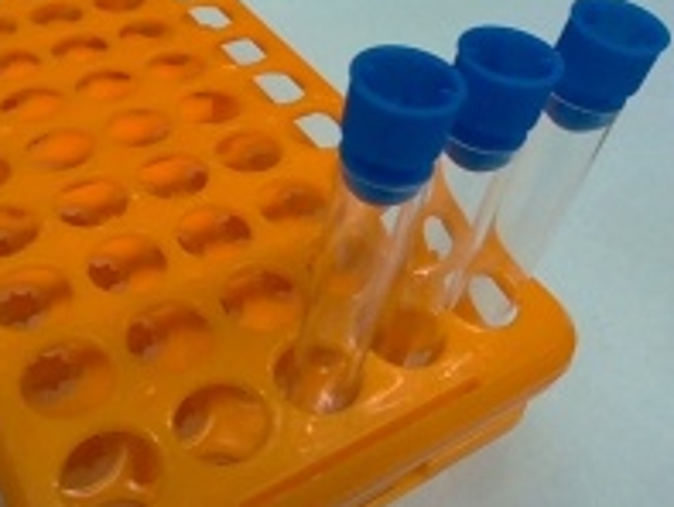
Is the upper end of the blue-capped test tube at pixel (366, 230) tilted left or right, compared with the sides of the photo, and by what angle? Right by 15°
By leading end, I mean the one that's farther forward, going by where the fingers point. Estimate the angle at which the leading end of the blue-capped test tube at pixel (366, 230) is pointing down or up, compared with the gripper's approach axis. Down by 61°
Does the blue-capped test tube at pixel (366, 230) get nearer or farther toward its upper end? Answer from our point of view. Nearer
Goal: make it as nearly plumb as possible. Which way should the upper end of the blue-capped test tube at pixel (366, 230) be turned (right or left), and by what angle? Turn it left by 1°
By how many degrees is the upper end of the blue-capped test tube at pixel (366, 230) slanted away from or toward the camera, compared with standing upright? Toward the camera by 3°
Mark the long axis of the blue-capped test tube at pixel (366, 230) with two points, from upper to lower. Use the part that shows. (415, 49) and (315, 412)
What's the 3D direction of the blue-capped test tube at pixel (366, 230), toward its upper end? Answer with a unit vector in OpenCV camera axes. x=0.15, y=-0.62, z=-0.77
